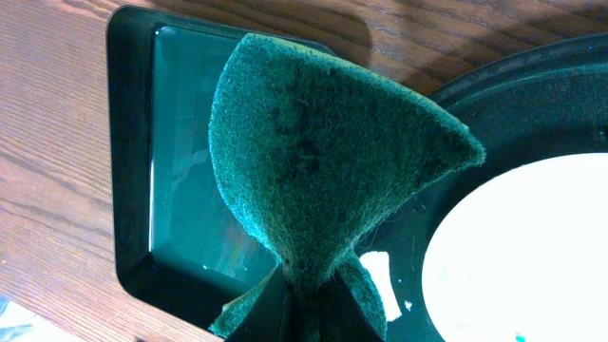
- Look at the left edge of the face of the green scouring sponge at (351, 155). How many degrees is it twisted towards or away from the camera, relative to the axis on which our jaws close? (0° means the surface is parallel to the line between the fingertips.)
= 2 degrees towards the camera
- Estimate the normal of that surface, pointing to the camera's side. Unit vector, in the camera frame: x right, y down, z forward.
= x=0.02, y=0.03, z=-1.00
